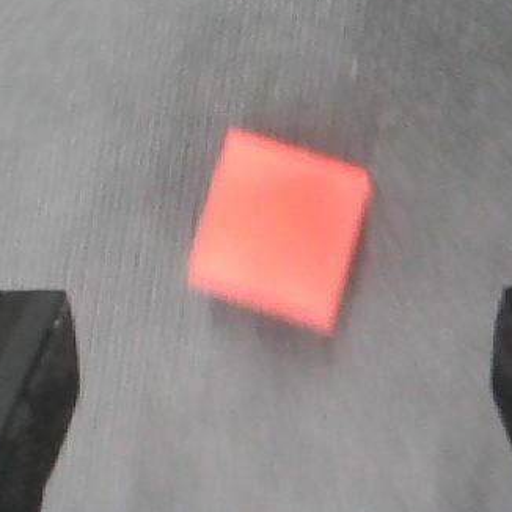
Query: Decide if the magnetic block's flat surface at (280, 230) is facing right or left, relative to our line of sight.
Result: left
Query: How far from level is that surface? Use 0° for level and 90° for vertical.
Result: 6°
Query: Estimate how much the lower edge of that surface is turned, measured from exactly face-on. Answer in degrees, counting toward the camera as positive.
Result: -3
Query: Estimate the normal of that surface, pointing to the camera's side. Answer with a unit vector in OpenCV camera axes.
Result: (-0.19, 0.08, -0.98)
